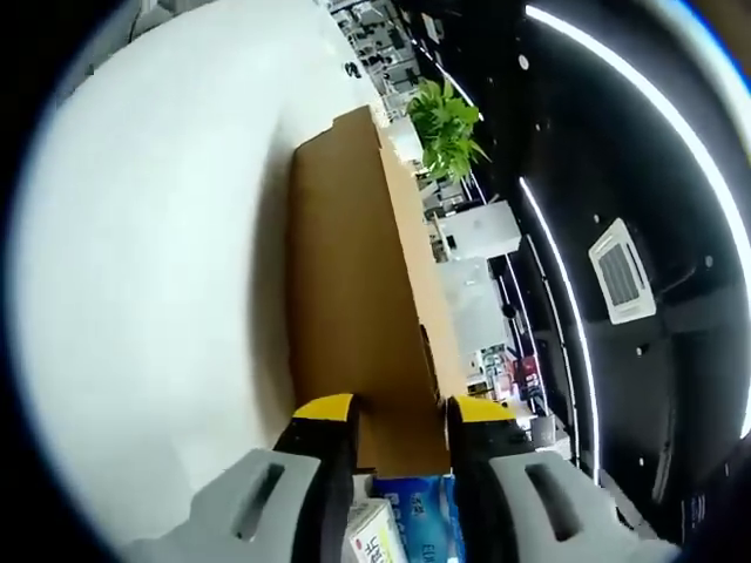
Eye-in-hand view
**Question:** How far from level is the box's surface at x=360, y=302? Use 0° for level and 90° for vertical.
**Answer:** 89 deg

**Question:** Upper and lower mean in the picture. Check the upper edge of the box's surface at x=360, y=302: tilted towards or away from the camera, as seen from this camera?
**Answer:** away

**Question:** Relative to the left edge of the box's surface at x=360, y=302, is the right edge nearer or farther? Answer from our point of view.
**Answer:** nearer

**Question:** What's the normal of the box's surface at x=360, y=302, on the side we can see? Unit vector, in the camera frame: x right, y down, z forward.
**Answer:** x=-0.47, y=-0.28, z=-0.84

